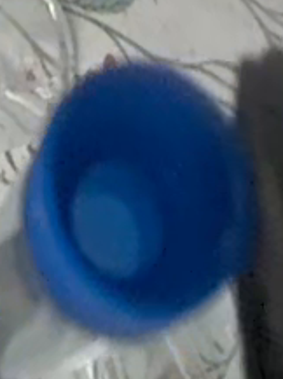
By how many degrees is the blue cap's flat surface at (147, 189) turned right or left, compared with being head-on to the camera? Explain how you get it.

Normal (right, down, forward): (-0.21, 0.04, -0.98)
Result: 12 deg left.

